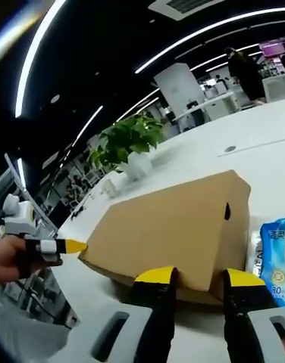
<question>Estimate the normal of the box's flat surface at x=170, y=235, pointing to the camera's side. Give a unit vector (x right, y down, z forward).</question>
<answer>x=-0.62, y=-0.72, z=-0.31</answer>
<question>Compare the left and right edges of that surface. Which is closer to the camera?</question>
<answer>right</answer>
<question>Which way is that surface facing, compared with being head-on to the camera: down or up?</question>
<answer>up</answer>
